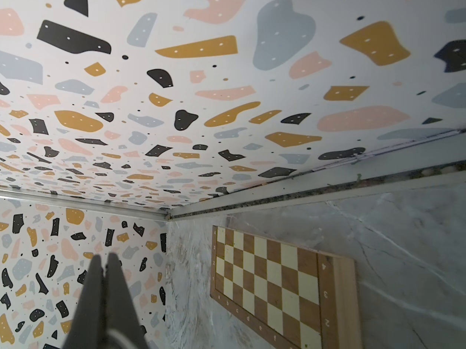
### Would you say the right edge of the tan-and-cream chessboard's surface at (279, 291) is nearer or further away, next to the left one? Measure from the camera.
Nearer.

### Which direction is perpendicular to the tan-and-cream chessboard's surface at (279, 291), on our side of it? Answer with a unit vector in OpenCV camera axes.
(-0.84, -0.10, -0.54)

